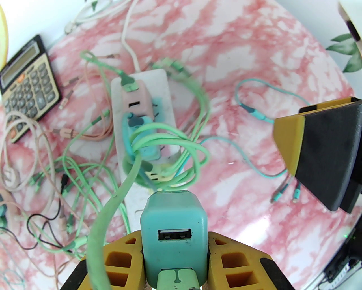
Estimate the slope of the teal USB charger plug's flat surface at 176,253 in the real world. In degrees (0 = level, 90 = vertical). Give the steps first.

Normal (right, down, forward): x=0.08, y=-0.09, z=-0.99
Up: x=0.02, y=-0.15, z=-0.99
Result: 5°

